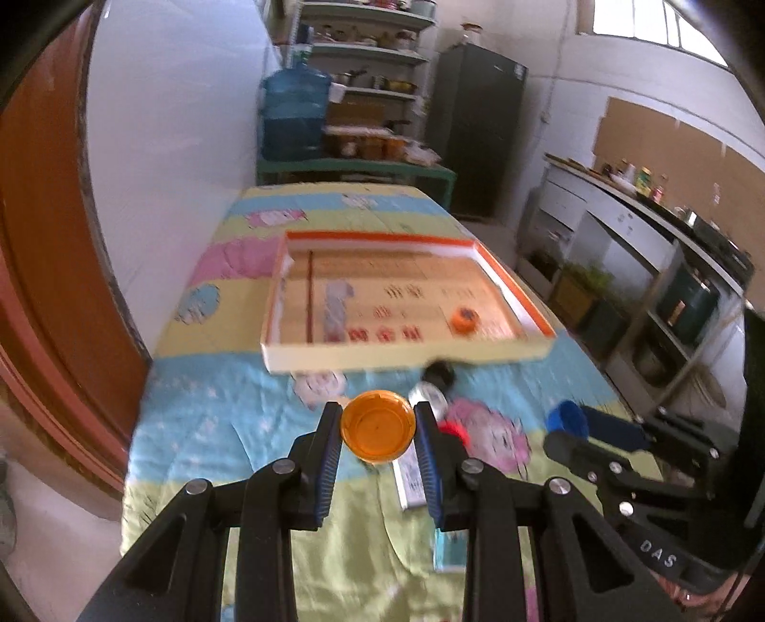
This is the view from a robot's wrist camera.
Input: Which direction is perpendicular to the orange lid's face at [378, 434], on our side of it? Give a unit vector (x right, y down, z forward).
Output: [0.02, -0.61, -0.79]
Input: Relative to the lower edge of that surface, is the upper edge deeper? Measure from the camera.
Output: Yep
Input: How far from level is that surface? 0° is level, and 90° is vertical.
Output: 16 deg
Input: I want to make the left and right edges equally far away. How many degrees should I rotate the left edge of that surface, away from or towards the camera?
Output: Turn it away from the camera by 1 deg
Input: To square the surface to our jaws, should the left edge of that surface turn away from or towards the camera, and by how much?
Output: 0 deg
